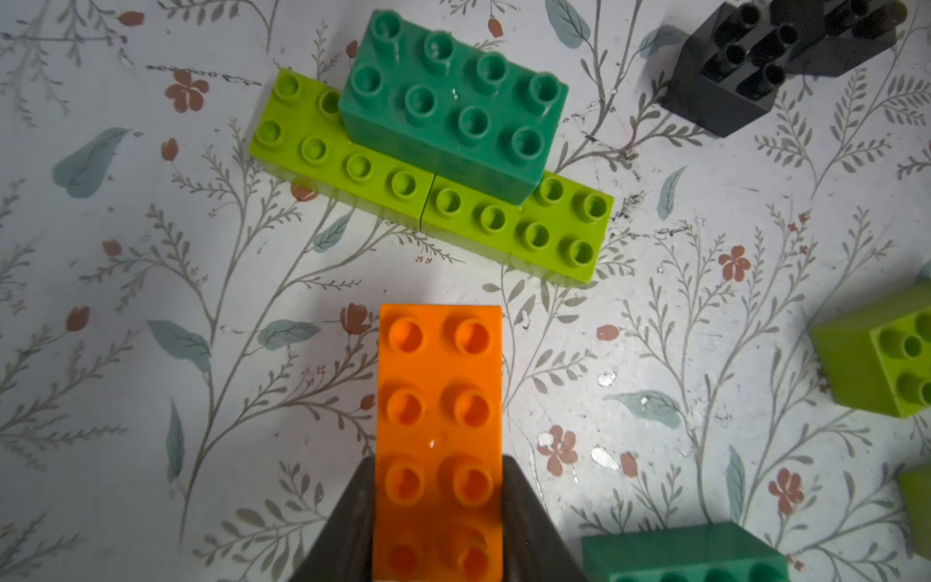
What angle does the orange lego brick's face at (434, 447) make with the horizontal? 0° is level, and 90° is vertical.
6°

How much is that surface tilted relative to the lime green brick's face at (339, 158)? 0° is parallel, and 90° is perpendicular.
9°

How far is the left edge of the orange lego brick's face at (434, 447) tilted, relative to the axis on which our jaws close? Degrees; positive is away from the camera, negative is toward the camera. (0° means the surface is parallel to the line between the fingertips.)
0

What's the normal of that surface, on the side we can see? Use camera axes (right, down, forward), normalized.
x=0.06, y=-0.14, z=-0.99

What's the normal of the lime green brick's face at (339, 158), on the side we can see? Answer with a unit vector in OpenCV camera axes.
x=0.07, y=0.02, z=-1.00

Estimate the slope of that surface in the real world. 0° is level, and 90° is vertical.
5°

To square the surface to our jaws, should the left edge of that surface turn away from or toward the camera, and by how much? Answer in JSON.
{"turn": "none", "degrees": 0}

